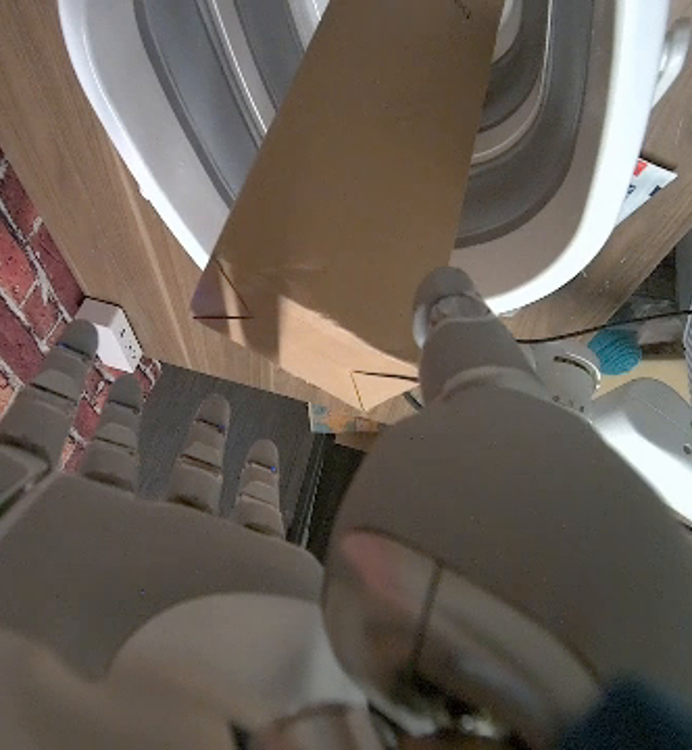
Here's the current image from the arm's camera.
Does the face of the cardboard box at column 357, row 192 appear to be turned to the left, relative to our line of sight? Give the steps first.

Normal (right, down, forward): x=0.48, y=-0.29, z=-0.83
Result: no

